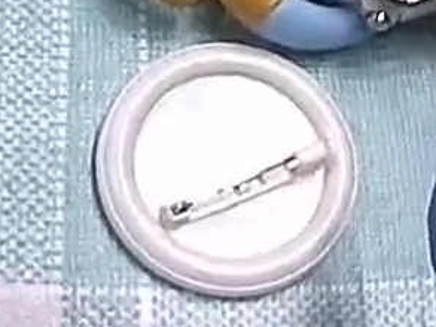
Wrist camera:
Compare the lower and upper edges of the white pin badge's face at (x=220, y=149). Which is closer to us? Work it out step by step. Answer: Normal (right, down, forward): [0.21, -0.35, -0.91]
Result: the lower edge
